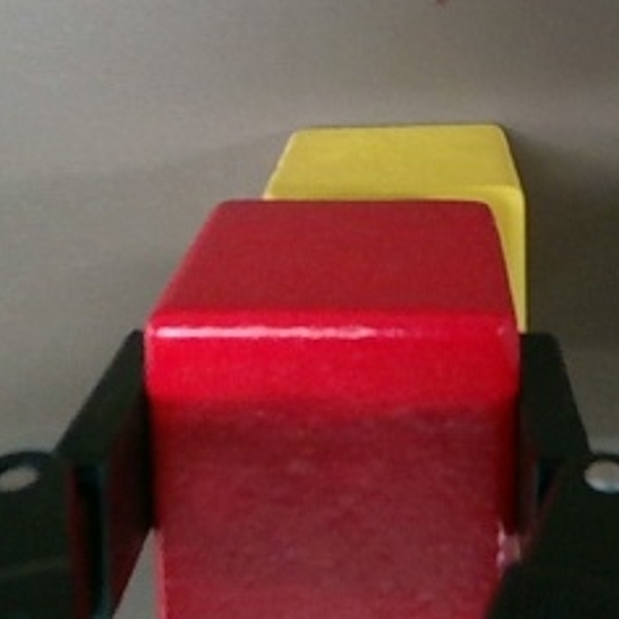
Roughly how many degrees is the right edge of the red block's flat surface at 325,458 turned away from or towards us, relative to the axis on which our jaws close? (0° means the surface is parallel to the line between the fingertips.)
1 degree towards
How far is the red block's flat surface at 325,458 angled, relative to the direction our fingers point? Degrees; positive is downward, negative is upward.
2
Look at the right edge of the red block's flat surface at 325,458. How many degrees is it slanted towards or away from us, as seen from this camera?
6 degrees towards
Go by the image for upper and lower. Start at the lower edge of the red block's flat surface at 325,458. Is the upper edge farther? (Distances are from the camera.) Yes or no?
no
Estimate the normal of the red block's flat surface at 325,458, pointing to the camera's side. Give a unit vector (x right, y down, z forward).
(-0.10, 0.40, -0.91)
